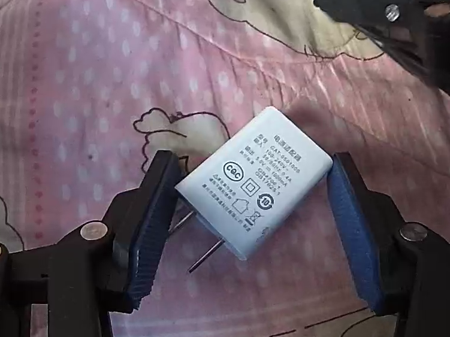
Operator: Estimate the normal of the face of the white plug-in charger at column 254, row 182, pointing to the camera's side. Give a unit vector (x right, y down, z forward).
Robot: [0.04, -0.26, -0.96]
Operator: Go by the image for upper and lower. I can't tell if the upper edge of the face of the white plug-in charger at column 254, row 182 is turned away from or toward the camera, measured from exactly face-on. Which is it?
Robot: Away from the camera
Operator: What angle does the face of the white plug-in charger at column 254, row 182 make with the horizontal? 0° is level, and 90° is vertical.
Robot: 4°
